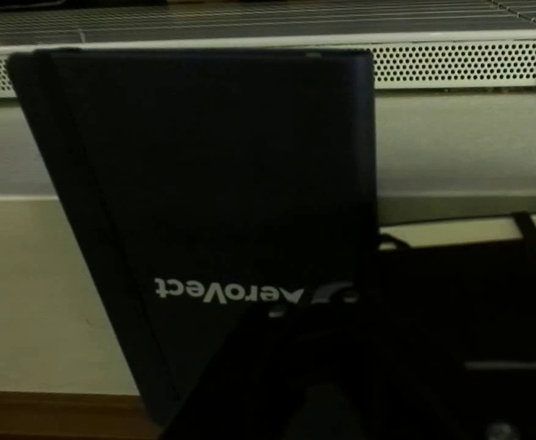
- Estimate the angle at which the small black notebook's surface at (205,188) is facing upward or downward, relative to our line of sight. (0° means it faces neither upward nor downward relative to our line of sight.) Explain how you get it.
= Normal (right, down, forward): x=-0.33, y=0.46, z=-0.82
Result: 27° down
